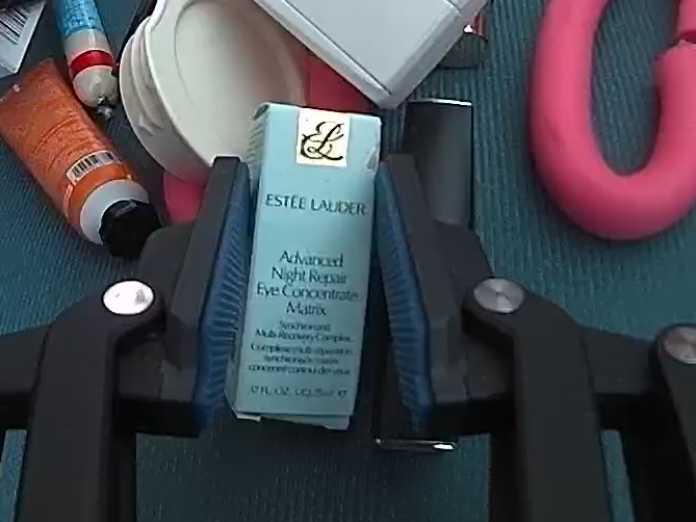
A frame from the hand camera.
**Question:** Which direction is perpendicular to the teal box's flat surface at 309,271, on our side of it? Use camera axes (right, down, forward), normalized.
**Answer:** x=0.21, y=0.17, z=-0.96

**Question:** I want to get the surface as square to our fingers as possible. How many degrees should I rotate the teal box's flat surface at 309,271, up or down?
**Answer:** Turn it 27 degrees down.

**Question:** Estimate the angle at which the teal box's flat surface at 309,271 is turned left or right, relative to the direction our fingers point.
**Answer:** 10 degrees right.

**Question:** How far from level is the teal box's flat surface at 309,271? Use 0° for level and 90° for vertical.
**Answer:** 43 degrees.

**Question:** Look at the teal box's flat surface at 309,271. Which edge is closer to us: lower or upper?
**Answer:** The upper edge.

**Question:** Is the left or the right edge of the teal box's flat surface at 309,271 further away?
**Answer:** The right edge.

